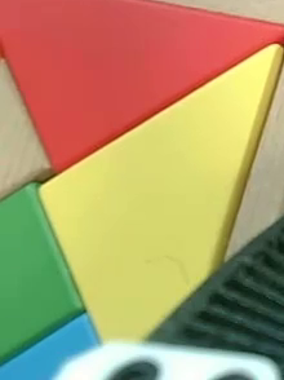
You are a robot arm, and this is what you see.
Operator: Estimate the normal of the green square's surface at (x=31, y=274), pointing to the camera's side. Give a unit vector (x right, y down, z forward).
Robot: (-0.46, -0.12, -0.88)
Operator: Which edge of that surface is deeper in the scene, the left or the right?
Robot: Left.
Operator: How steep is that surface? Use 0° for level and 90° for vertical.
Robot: 3 degrees.
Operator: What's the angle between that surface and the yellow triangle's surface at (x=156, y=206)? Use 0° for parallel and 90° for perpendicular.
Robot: 3 degrees.
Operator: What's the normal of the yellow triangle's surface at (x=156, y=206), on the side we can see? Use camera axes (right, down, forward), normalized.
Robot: (-0.50, -0.10, -0.86)
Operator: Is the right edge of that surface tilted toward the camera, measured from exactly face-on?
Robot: Yes.
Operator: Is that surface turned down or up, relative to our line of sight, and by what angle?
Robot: 5 degrees up.
